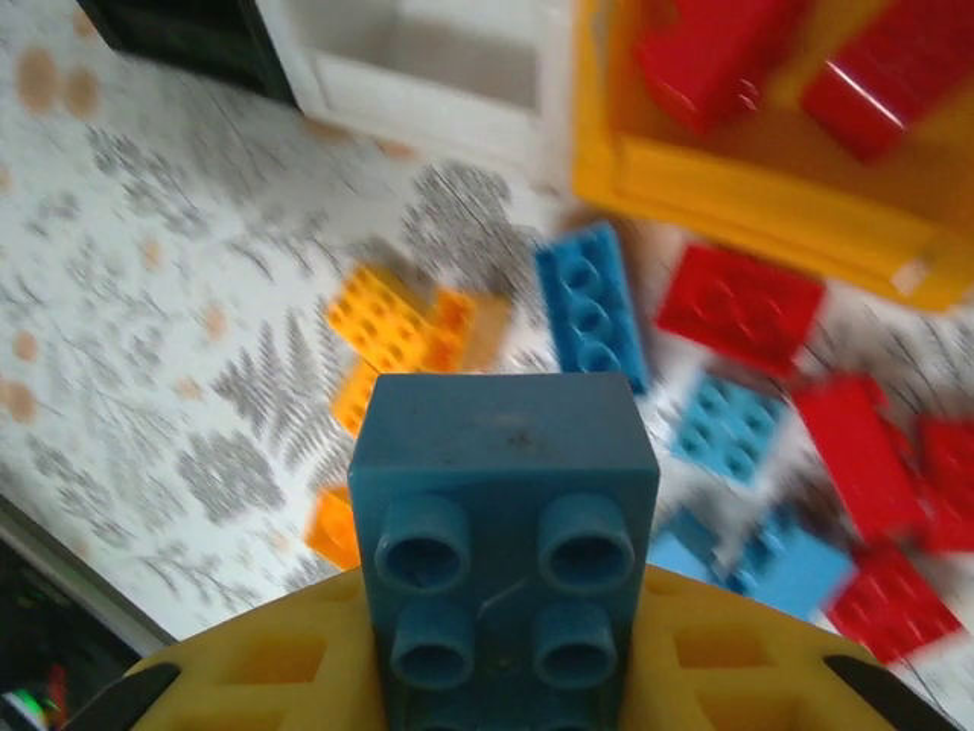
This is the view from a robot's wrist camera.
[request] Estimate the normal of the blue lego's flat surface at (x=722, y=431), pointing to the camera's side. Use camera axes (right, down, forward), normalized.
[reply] x=-0.41, y=0.06, z=-0.91
